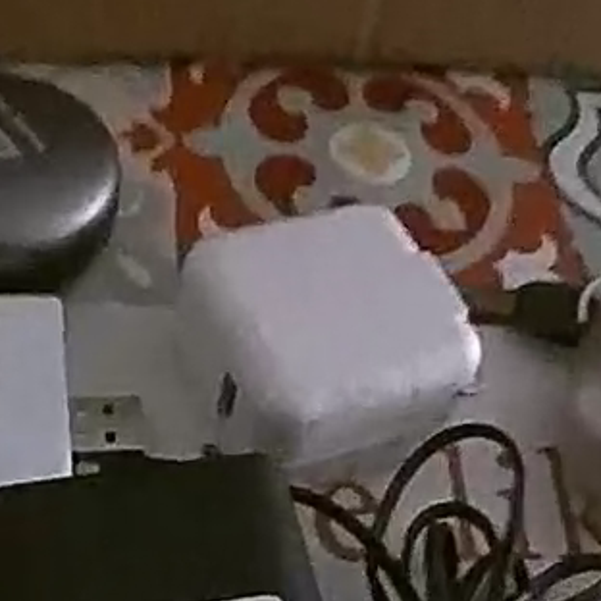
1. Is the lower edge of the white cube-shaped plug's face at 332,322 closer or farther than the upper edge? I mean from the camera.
Closer.
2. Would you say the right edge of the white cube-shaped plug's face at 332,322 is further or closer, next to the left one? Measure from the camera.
Further.
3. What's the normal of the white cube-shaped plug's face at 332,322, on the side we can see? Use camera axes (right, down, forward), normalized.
x=0.17, y=-0.62, z=-0.76
